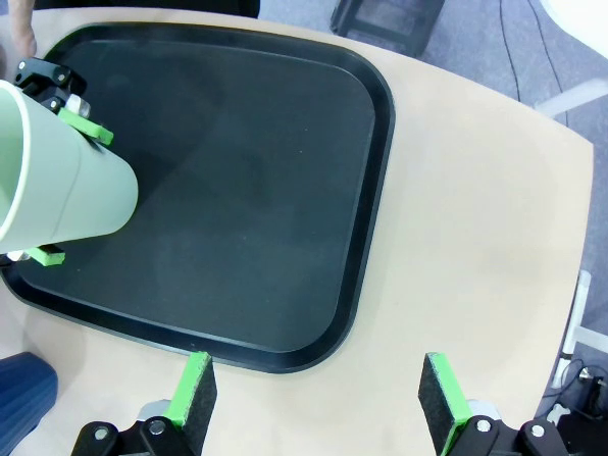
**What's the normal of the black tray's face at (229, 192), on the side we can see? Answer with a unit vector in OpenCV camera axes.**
x=0.03, y=-0.02, z=-1.00

